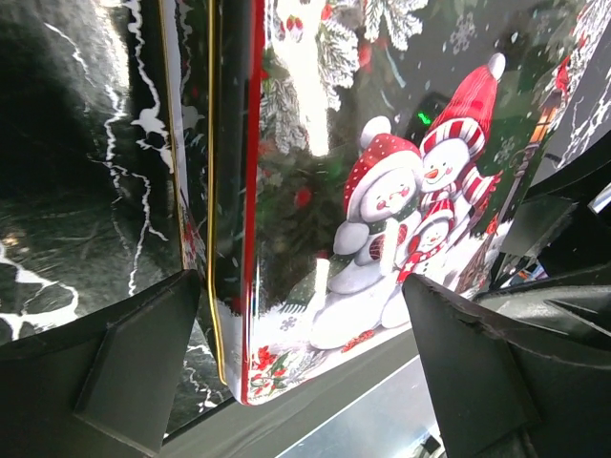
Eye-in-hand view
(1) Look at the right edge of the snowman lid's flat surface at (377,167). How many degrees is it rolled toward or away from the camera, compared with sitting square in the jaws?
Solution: 33 deg away from the camera
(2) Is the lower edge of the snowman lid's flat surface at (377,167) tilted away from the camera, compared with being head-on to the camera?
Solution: yes
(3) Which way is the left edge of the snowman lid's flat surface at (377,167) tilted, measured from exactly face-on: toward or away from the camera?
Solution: toward the camera
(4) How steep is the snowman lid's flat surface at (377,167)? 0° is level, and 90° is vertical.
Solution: 1 deg
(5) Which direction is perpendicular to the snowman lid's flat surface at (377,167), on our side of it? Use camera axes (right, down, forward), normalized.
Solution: x=0.54, y=0.50, z=-0.68
